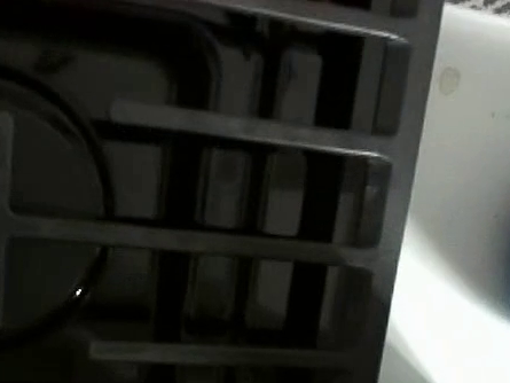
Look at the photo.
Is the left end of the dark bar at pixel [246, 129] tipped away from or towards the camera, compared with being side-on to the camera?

towards the camera

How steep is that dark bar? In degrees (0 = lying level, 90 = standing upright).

4°

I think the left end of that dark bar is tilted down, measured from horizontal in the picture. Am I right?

no

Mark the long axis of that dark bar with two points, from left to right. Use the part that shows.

[109, 109] and [387, 150]

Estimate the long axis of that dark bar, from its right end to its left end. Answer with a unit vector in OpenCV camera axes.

[-0.88, -0.12, -0.45]

